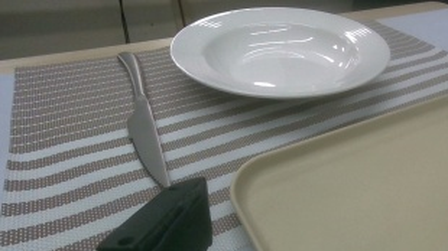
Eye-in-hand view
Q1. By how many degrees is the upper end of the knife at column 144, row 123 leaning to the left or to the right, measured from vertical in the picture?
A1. 11° to the left

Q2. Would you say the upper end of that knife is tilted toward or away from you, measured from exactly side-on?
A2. Away from me

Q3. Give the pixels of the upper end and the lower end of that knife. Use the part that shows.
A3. column 130, row 52 and column 156, row 189

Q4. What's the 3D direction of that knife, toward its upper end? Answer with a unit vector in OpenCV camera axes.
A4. [-0.25, -0.56, 0.79]

